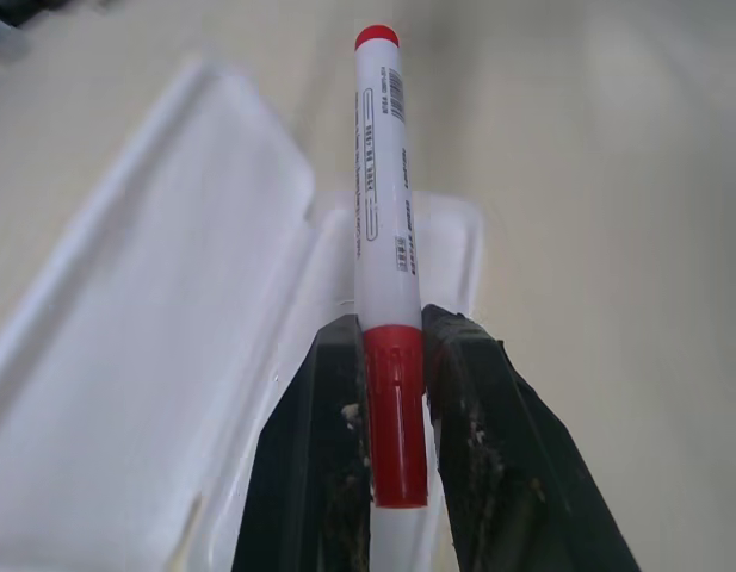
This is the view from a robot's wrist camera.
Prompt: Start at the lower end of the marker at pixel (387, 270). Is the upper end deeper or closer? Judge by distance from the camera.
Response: deeper

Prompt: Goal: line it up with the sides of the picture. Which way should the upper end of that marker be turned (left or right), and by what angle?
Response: turn it right by 3°

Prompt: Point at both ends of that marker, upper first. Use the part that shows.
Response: (375, 25) and (397, 507)

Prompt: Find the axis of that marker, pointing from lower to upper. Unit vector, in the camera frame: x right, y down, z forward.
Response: (-0.02, -0.87, 0.49)

